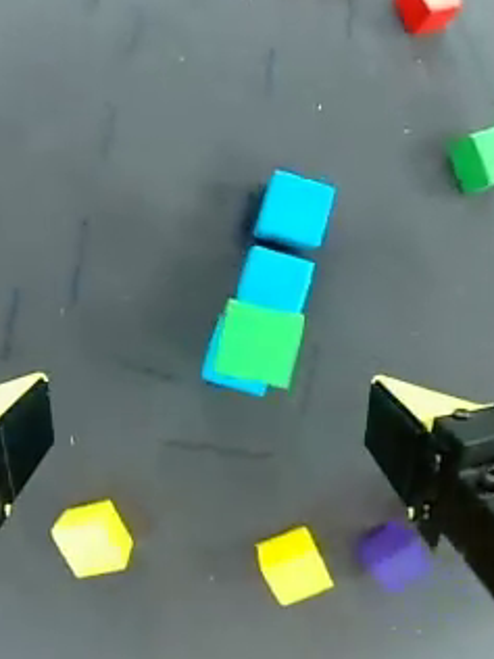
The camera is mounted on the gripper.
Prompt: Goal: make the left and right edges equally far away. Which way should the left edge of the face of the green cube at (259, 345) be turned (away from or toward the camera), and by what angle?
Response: turn it 6 degrees away from the camera

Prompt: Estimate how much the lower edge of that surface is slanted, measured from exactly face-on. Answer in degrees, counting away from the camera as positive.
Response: 6

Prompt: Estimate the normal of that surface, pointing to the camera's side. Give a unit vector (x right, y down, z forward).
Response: [0.08, 0.07, -0.99]

